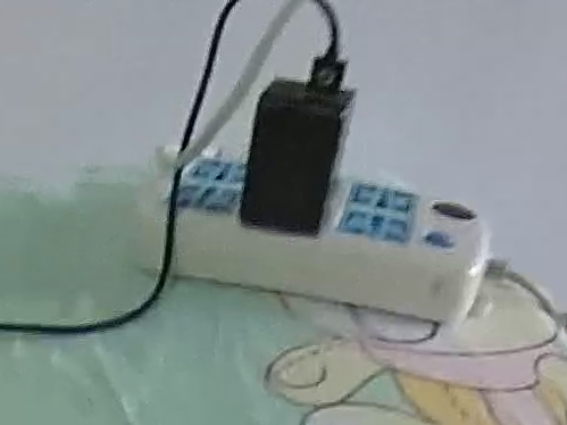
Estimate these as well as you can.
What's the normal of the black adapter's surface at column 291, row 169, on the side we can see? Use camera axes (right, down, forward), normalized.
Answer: [-0.09, 0.44, -0.89]
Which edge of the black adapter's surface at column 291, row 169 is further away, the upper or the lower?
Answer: lower
